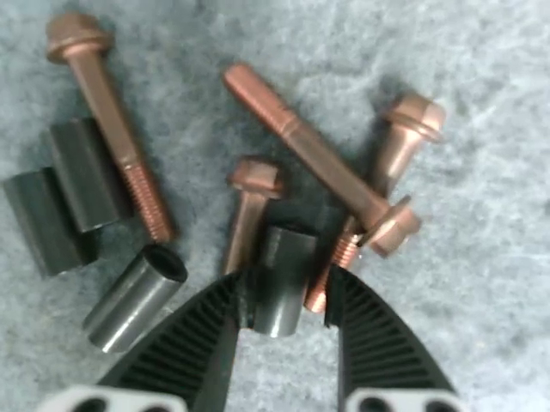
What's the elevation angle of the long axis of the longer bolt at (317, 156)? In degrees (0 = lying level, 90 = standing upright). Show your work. Ends: upper (229, 67); lower (403, 243)
Axis, lower to upper (right, down, forward): x=-0.69, y=-0.72, z=0.08
Up: x=-0.12, y=0.10, z=-0.99
Result: 4 degrees.
